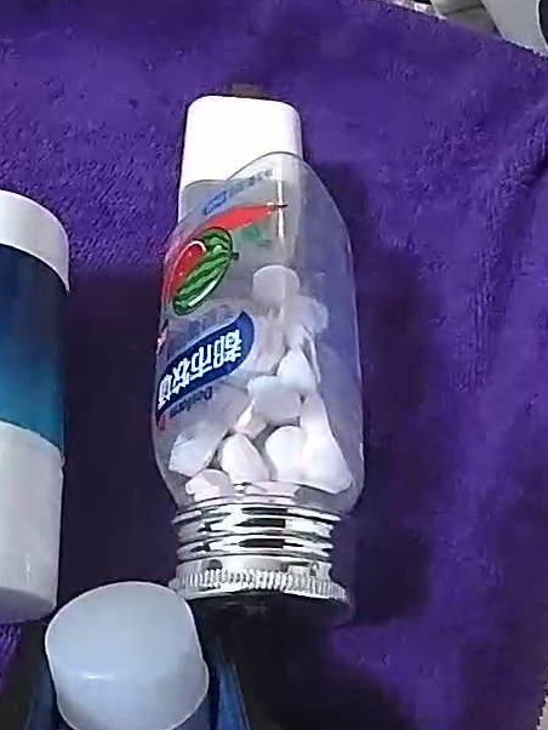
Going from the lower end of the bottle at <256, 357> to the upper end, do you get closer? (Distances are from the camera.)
Nope.
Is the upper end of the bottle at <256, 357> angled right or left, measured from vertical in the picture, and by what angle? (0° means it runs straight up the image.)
2° left.
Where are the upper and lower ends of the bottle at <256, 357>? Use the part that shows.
<243, 94> and <258, 621>
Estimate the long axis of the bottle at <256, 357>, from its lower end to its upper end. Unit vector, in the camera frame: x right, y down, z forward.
x=-0.03, y=-0.89, z=0.46
